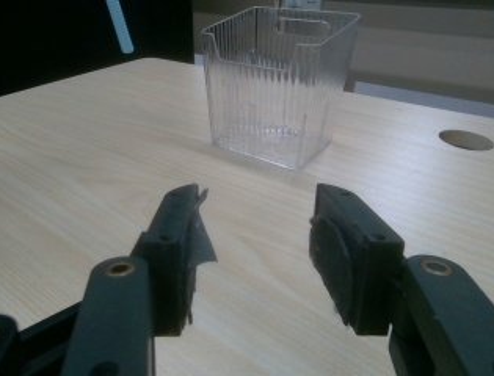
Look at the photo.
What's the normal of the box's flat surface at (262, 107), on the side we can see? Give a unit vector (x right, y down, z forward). (-0.54, 0.49, -0.68)
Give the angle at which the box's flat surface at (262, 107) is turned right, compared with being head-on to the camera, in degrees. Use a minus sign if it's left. -32
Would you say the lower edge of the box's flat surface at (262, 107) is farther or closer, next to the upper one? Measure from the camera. farther
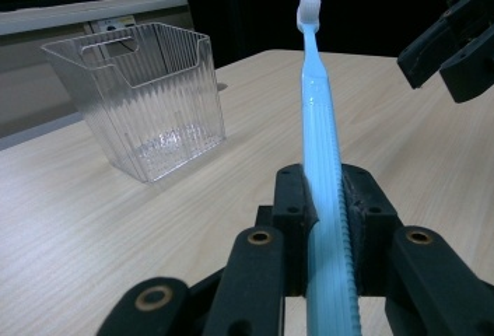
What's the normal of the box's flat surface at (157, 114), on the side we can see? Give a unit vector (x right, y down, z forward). (0.70, 0.31, -0.65)
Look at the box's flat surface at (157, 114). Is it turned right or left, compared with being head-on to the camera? right
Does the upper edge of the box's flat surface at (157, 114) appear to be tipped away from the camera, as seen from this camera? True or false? false
